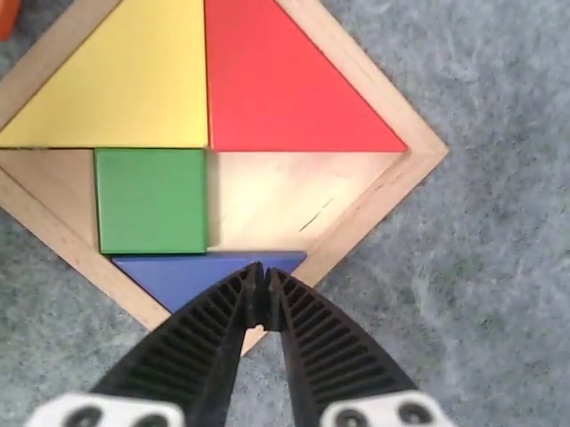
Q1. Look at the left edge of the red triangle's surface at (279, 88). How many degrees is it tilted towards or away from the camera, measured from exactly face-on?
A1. Towards by 3 degrees

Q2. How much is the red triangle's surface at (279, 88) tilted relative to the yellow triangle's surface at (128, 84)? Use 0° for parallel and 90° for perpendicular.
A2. 0 degrees

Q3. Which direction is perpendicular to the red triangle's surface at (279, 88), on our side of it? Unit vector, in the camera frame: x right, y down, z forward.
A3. [0.06, 0.15, -0.99]

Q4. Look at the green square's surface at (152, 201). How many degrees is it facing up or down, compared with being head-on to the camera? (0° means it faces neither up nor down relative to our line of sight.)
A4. Down by 8 degrees

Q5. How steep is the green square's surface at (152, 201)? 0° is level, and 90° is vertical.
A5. 1 degree

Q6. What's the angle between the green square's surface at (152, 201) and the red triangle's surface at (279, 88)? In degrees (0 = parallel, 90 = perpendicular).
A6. 1 degree

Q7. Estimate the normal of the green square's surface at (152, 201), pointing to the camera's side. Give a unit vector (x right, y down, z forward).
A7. [0.07, 0.16, -0.99]

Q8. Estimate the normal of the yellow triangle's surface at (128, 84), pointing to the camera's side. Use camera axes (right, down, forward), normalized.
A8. [0.07, 0.15, -0.99]

